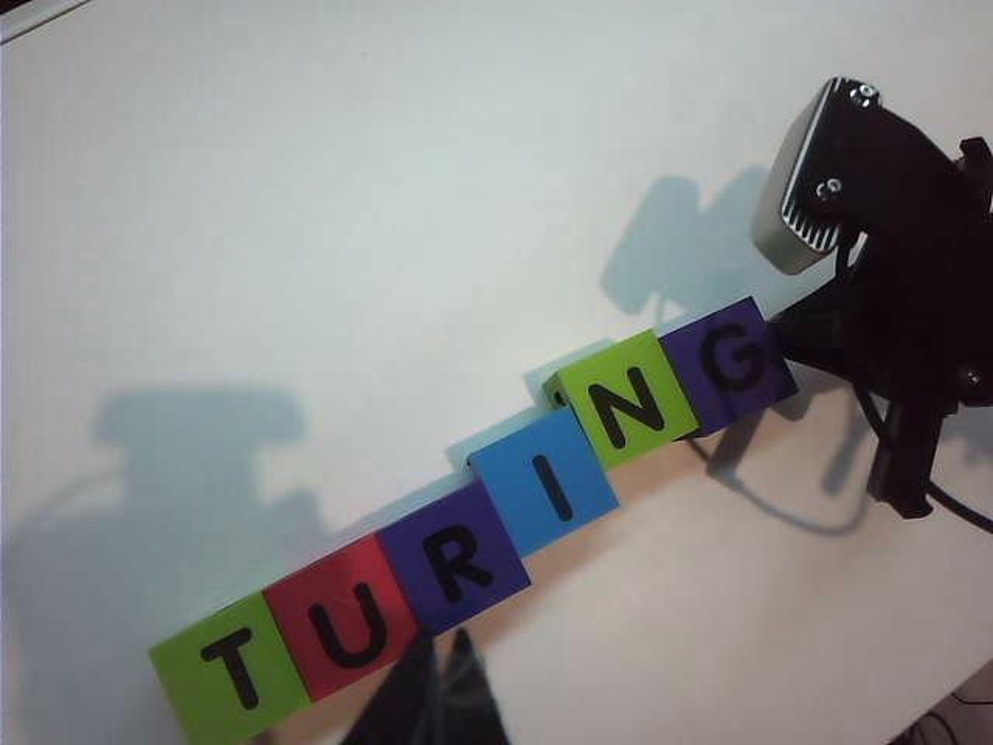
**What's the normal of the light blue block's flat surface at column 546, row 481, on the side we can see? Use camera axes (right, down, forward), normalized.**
(0.05, -0.13, -0.99)

